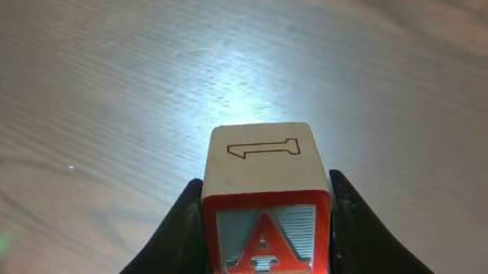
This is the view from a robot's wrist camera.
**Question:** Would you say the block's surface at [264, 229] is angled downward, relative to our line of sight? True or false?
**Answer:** true

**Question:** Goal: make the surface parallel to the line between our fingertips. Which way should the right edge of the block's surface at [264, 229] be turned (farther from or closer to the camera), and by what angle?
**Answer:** turn it 1 deg closer to the camera

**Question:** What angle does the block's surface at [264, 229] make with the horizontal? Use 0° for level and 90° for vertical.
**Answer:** 16 deg

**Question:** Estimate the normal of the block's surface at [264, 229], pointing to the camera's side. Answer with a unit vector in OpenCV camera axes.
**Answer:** x=-0.01, y=0.38, z=-0.93

